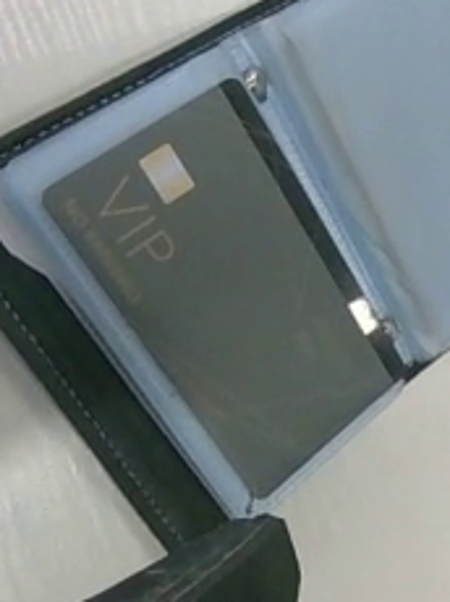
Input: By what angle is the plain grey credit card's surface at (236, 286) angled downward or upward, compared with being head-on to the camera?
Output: 2 degrees down.
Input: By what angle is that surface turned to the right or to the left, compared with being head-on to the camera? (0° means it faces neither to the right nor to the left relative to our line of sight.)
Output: 25 degrees right.
